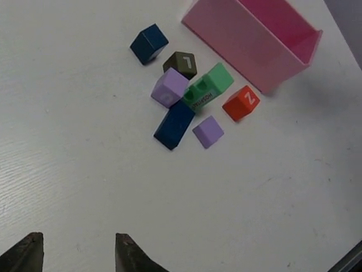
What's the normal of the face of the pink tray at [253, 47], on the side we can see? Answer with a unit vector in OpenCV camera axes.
[-0.36, 0.72, -0.60]
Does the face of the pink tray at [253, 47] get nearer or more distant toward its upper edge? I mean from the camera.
Nearer.
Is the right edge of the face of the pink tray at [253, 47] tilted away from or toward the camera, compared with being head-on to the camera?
Toward the camera.
